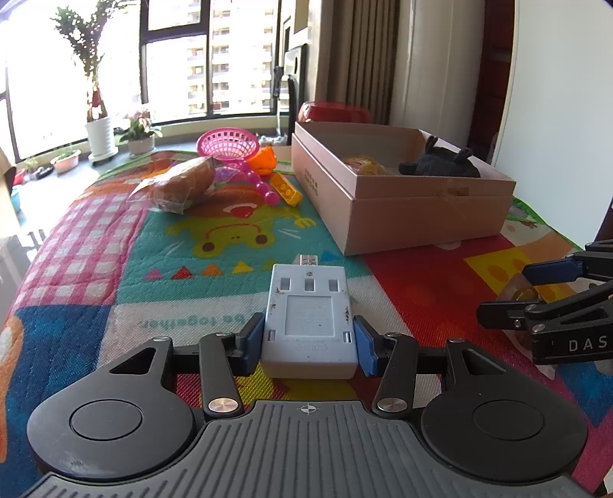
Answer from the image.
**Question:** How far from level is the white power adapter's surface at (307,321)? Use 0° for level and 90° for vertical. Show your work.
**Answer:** Normal (right, down, forward): x=0.04, y=-0.80, z=-0.60
Up: x=0.08, y=-0.82, z=-0.57
Result: 3 degrees

